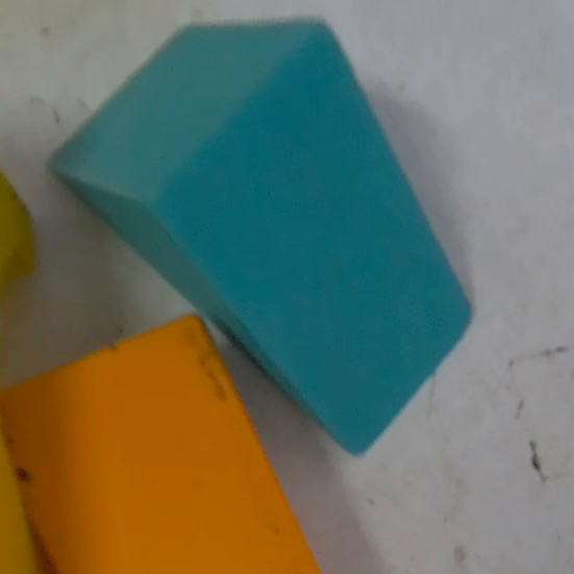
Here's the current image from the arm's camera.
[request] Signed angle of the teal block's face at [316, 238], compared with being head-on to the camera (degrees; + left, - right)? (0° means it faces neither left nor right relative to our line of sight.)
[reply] -29
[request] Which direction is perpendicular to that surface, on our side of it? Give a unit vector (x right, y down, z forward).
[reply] x=0.46, y=0.11, z=-0.88
